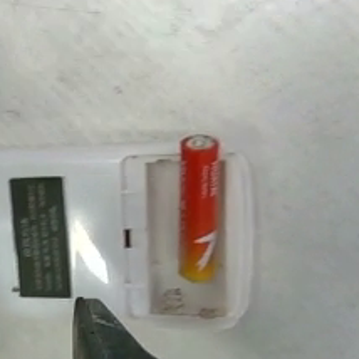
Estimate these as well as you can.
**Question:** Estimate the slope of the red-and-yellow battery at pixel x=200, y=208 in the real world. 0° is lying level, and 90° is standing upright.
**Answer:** 10°

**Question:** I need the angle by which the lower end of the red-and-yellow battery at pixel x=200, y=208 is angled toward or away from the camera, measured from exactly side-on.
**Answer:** 24° away from the camera

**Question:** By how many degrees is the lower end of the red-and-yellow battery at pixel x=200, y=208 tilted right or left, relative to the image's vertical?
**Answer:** 0°

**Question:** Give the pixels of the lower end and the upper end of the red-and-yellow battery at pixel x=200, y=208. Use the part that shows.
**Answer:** x=201, y=281 and x=200, y=134

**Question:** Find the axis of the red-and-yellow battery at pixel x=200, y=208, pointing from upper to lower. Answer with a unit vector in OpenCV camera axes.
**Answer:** (0.02, 0.93, 0.36)

